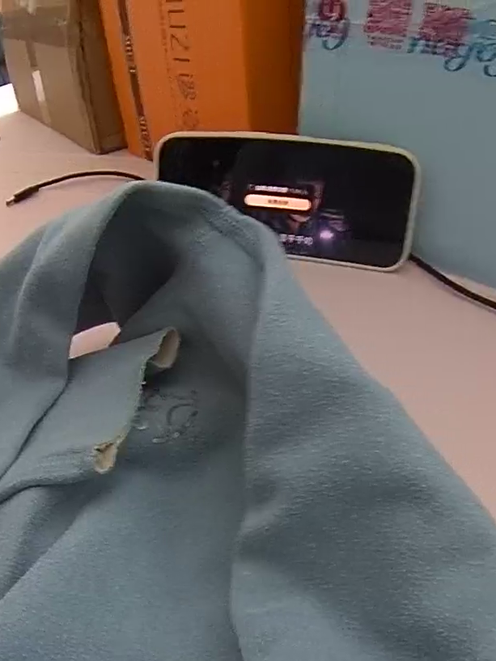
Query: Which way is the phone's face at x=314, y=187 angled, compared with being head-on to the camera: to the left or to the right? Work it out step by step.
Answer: Normal (right, down, forward): [-0.32, 0.41, -0.86]
Result: To the left
